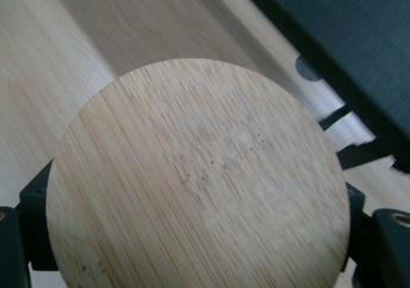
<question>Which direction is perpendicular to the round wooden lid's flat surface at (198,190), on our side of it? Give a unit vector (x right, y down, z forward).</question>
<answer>(0.18, -0.17, -0.97)</answer>
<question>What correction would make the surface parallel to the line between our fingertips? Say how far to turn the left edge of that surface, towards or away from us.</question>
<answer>turn it towards us by 1°</answer>
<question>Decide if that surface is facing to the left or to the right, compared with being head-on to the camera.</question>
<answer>to the right</answer>
